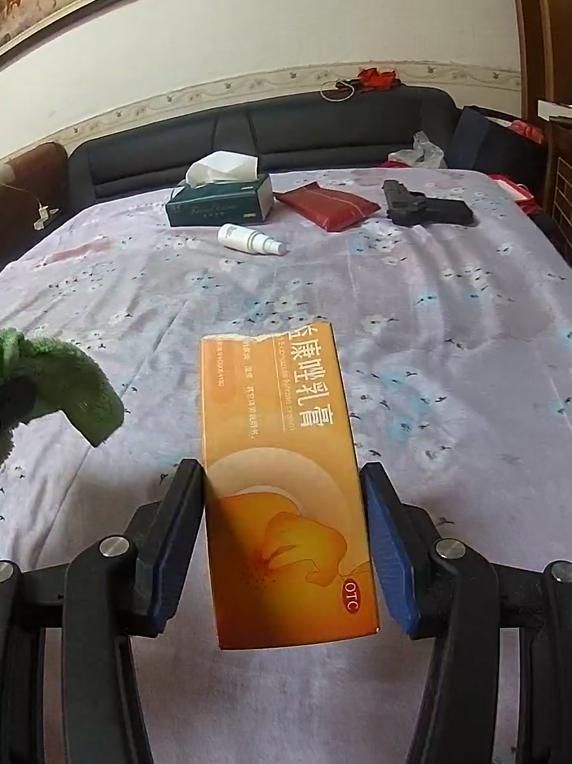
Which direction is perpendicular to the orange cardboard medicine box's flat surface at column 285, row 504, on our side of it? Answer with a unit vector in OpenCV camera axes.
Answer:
(-0.07, -0.44, -0.90)
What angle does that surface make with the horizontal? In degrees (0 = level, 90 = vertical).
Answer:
20°
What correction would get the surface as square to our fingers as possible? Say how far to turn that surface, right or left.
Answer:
turn it right by 7°
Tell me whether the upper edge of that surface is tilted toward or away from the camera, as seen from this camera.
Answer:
away
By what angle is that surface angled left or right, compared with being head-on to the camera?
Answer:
left by 4°
